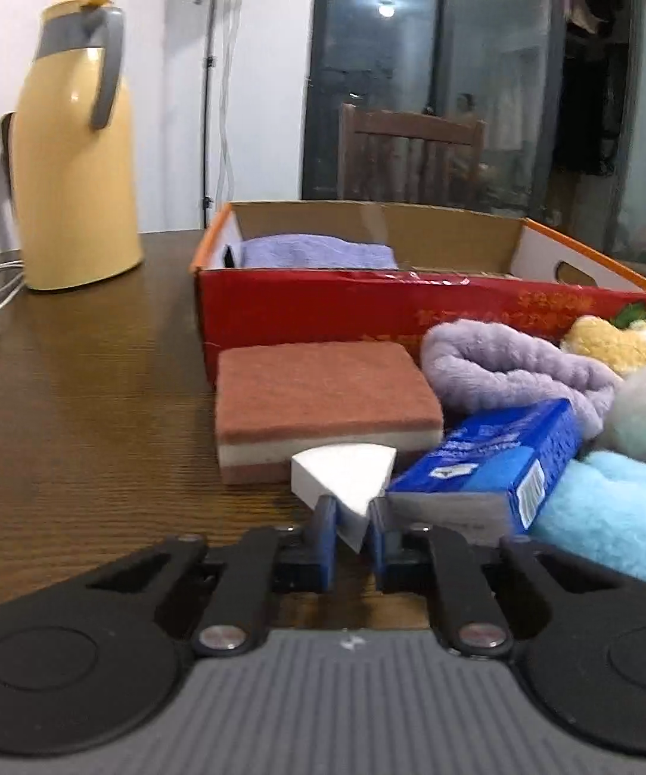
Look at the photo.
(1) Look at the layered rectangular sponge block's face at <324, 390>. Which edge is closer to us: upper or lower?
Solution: the lower edge
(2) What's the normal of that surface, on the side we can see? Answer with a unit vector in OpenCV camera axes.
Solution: (0.05, -0.81, -0.58)
